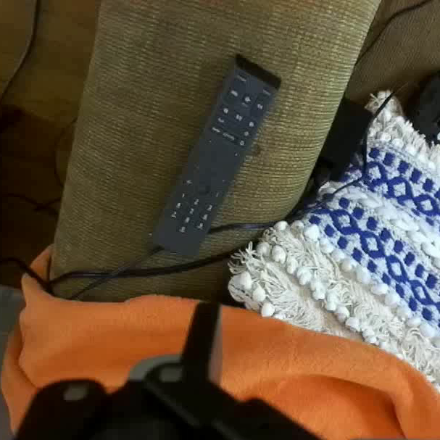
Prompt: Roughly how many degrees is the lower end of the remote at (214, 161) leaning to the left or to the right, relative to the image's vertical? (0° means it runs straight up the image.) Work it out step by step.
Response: Ends: lower (168, 251); upper (262, 68)
Result: 27° to the left

